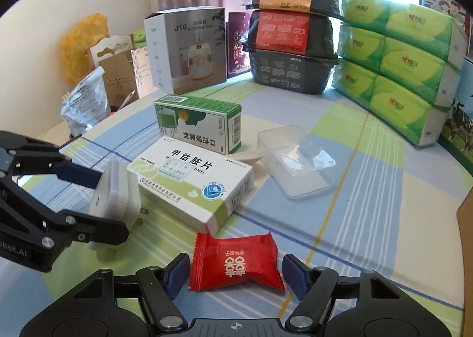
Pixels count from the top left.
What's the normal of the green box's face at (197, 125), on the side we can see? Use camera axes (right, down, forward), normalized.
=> x=-0.50, y=0.52, z=-0.69
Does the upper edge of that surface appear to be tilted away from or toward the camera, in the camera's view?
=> toward
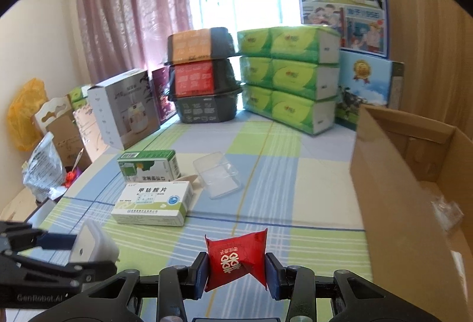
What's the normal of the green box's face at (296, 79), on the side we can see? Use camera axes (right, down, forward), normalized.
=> x=-0.81, y=0.34, z=-0.47
